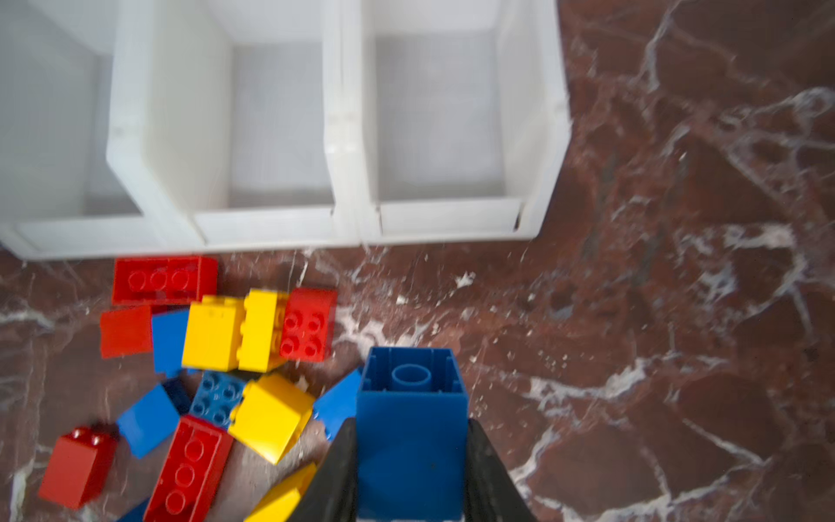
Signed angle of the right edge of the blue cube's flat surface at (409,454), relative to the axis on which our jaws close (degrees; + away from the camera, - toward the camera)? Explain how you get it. Normal (right, down, forward): x=0.05, y=0.04, z=-1.00
Line between the fingertips: x=1.00, y=0.00, z=0.04
Result: 0
